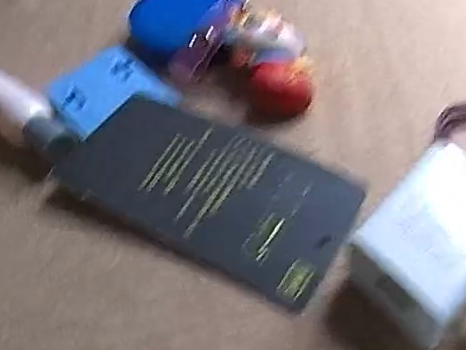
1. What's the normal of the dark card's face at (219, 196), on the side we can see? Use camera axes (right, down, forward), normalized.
(-0.10, -0.57, -0.82)
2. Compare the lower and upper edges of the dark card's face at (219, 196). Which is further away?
upper
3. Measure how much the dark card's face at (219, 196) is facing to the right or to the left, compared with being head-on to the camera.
8 degrees left
